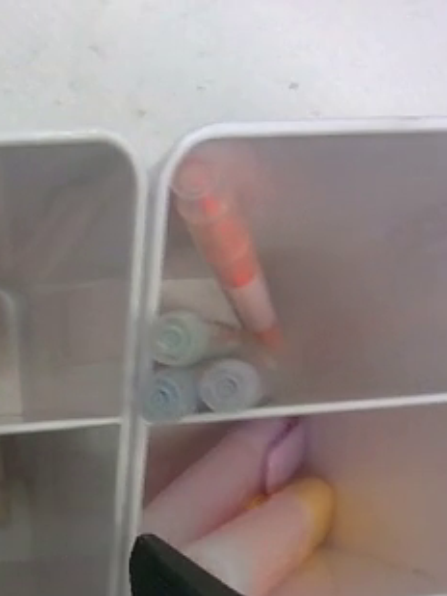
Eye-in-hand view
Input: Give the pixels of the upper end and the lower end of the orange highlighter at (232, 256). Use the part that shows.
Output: (186, 161) and (276, 349)
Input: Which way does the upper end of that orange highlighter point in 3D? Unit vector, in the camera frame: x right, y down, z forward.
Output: (-0.18, -0.31, -0.93)
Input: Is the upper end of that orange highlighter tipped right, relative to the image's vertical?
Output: No.
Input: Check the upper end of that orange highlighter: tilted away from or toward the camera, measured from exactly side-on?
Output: Toward.
